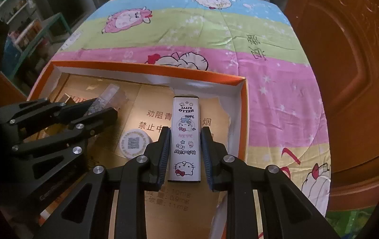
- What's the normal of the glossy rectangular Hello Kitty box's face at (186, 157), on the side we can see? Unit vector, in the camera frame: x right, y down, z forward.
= [-0.01, -0.32, -0.95]
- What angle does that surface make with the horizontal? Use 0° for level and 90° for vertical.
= 3°
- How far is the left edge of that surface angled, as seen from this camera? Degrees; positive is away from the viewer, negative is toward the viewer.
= 2
